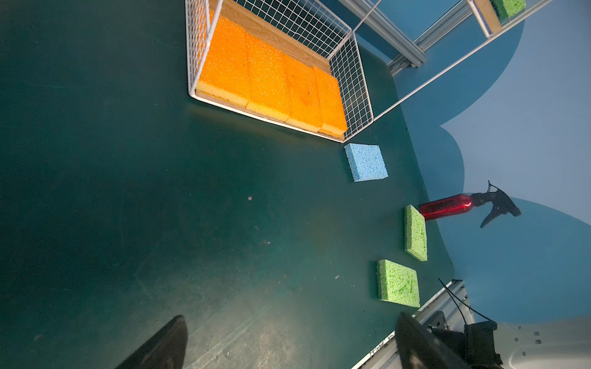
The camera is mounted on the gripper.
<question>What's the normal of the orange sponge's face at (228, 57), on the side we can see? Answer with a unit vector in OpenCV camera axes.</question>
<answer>(0.59, -0.34, -0.73)</answer>
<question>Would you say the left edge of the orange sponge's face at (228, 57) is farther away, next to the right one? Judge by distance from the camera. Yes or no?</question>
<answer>No</answer>
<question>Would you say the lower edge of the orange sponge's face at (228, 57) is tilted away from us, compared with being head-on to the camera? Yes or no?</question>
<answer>No</answer>
